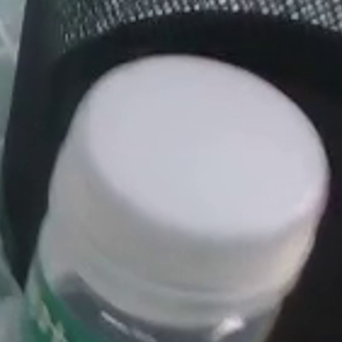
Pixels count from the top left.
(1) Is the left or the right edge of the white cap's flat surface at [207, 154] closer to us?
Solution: The left edge
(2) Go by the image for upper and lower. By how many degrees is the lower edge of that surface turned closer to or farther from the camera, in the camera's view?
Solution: Closer to the camera by 43°
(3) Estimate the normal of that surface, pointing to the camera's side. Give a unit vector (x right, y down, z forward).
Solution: (0.21, -0.66, -0.72)
